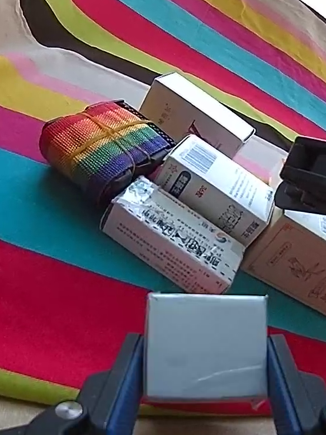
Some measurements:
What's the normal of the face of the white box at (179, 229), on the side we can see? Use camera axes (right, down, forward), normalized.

(0.42, -0.64, -0.64)

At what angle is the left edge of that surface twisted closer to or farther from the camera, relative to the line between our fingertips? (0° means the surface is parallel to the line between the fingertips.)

Closer to the camera by 29 degrees.

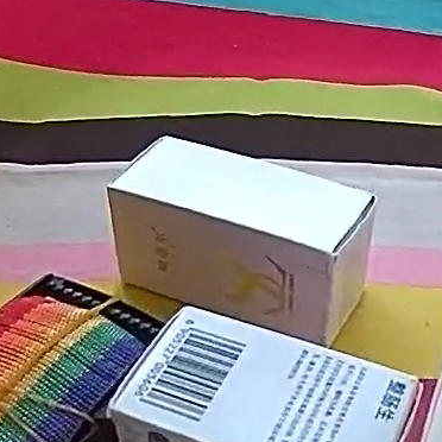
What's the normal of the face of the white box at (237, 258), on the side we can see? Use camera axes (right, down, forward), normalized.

(-0.50, 0.52, -0.70)

